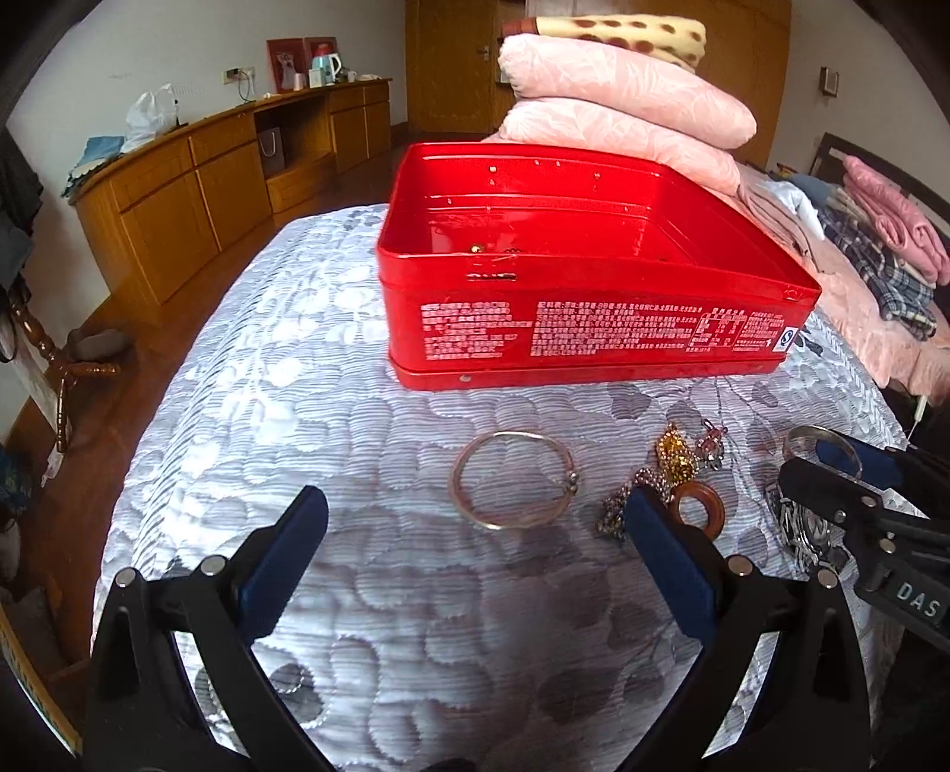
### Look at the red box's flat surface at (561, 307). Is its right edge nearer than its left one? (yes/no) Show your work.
Normal (right, down, forward): [0.09, 0.74, -0.66]
Result: No.

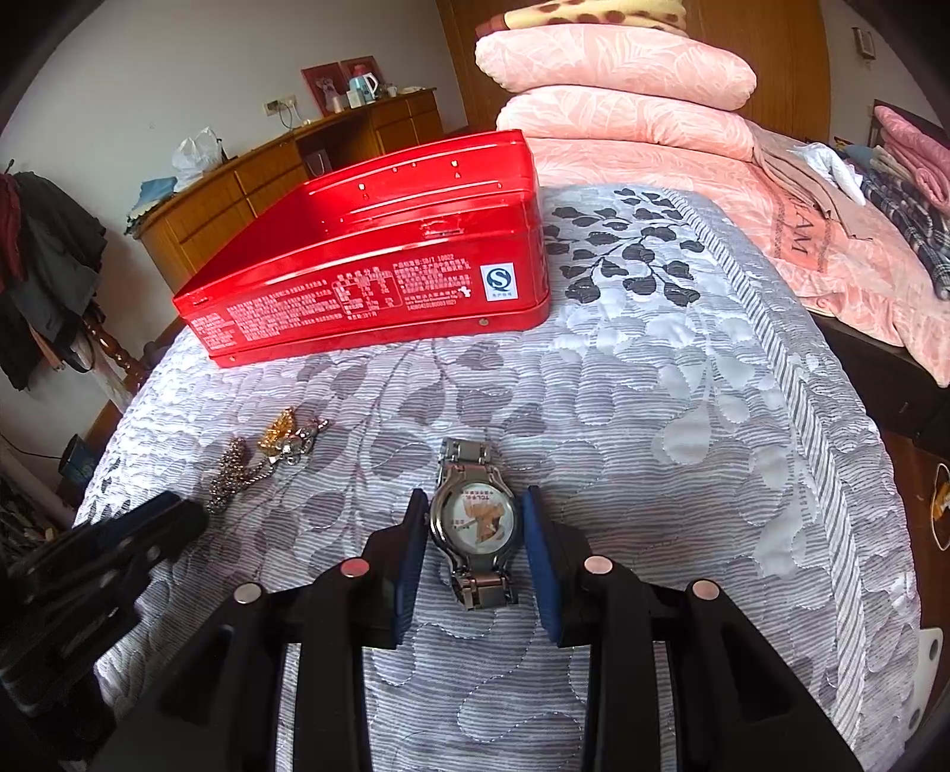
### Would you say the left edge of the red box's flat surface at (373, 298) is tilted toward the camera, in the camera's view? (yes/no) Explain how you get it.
Normal (right, down, forward): [-0.08, 0.74, -0.66]
Result: No.

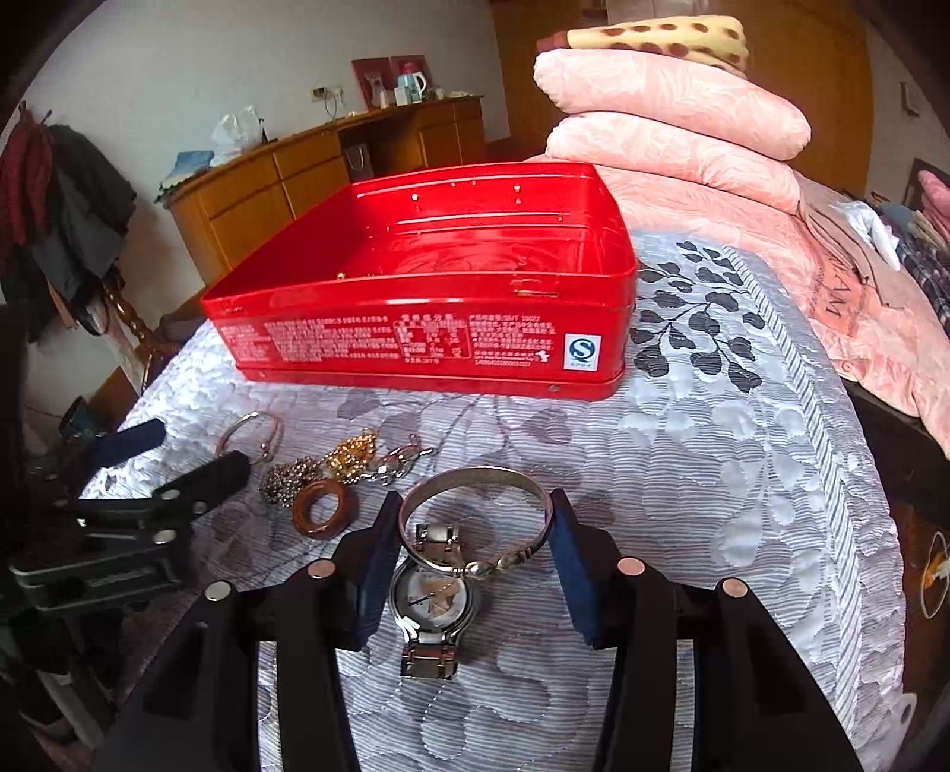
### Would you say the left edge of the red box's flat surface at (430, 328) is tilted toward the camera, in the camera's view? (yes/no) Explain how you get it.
Normal (right, down, forward): [-0.19, 0.71, -0.68]
Result: No.

